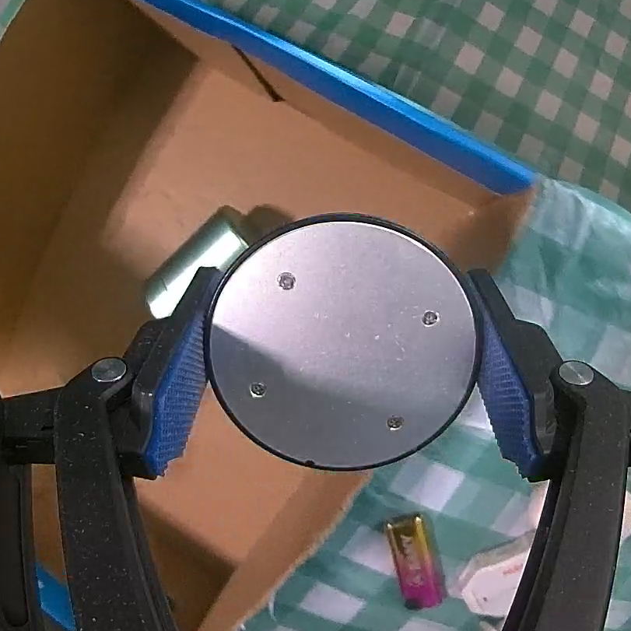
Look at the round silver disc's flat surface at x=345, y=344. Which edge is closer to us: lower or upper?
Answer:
Upper
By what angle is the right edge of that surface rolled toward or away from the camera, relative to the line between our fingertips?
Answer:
Toward by 1 degree
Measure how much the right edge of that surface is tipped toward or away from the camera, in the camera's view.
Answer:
0 degrees
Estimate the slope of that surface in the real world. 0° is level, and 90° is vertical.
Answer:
6 degrees
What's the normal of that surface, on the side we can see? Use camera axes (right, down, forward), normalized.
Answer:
(-0.07, 0.12, -0.99)
